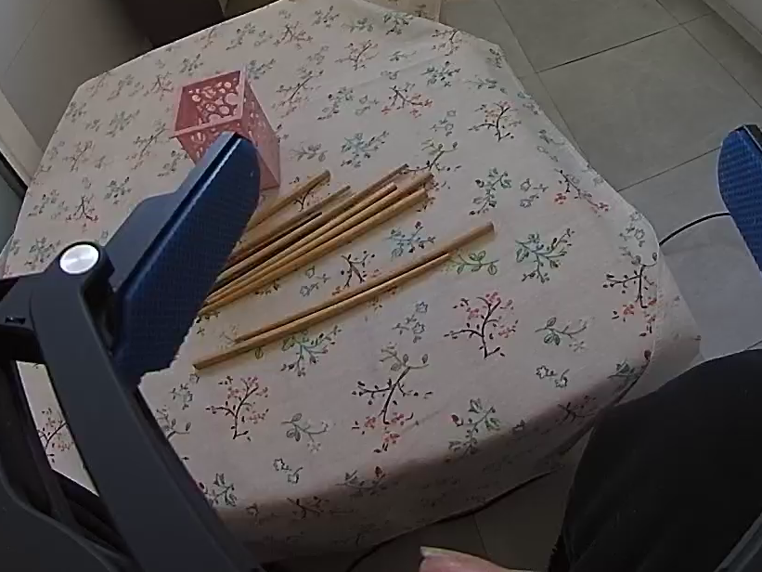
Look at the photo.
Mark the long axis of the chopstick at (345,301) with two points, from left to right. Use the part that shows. (192,363) and (494,226)
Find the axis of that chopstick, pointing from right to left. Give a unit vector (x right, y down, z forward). [-0.89, 0.46, 0.00]
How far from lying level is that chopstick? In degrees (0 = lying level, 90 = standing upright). 2°
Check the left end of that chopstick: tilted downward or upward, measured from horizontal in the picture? downward
